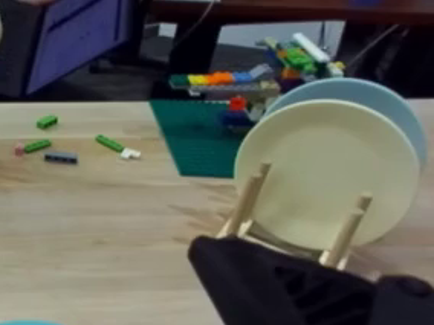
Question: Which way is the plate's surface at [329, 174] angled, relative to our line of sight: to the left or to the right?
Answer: to the left

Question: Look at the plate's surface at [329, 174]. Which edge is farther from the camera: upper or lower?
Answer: the lower edge

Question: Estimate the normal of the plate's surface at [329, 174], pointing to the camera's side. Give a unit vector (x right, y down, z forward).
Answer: [-0.30, 0.26, -0.92]

